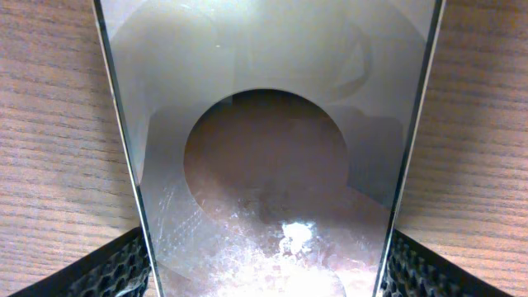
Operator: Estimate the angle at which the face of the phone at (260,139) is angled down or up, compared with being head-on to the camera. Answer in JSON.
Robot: {"direction": "down", "degrees": 18}
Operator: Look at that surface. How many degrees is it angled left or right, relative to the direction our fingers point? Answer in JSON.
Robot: {"direction": "right", "degrees": 1}
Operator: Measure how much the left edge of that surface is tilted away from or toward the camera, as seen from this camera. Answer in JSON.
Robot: {"direction": "none", "degrees": 0}
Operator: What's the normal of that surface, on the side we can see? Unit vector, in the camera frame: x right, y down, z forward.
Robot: x=0.02, y=0.34, z=-0.94
